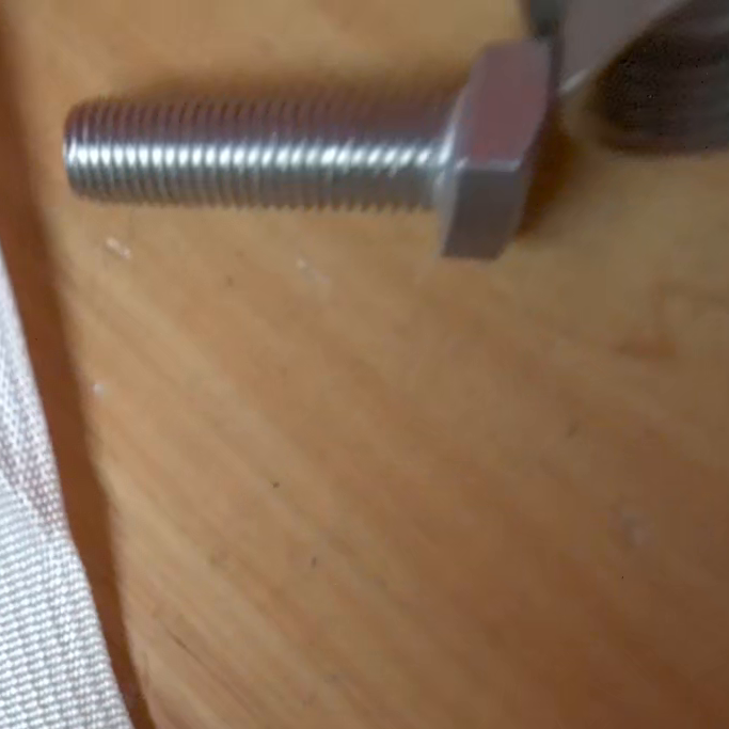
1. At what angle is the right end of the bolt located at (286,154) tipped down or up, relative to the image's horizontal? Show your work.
Ends: right (537,158); left (64,151)
Result: 1° down
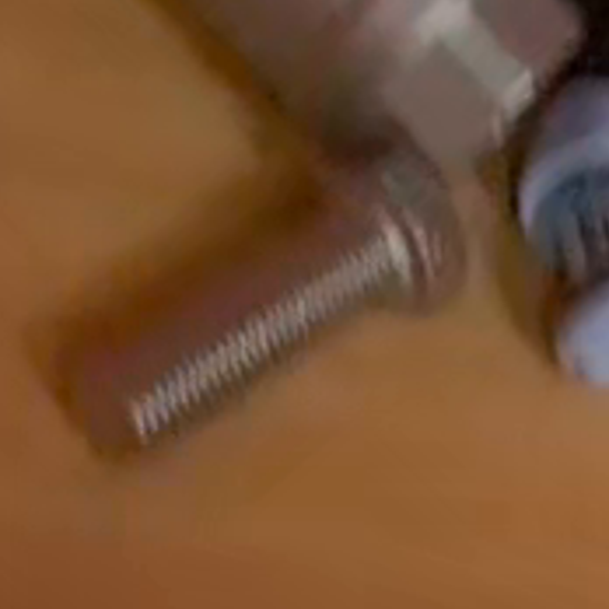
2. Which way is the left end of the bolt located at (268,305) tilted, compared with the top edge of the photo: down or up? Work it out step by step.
Ends: left (76,417); right (455,197)
Result: down
